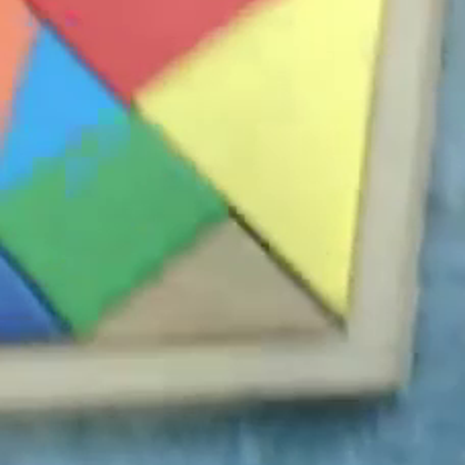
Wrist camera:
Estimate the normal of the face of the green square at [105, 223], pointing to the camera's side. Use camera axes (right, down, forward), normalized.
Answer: (-0.44, -0.42, -0.79)
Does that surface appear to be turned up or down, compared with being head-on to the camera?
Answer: up
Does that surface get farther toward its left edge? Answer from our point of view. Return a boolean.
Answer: true
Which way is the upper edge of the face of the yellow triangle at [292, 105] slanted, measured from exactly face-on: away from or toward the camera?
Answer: away
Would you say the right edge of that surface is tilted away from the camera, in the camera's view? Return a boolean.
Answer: false
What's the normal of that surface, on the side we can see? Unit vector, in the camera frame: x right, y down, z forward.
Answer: (-0.41, -0.43, -0.80)
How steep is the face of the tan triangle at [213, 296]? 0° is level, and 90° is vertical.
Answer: 2°
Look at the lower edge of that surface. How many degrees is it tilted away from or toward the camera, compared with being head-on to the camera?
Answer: 23° toward
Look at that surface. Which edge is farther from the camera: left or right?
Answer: left
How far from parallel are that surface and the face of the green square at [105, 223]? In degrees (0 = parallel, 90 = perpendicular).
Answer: 1°
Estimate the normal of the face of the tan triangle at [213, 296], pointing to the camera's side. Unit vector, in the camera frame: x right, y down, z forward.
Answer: (-0.43, -0.40, -0.81)
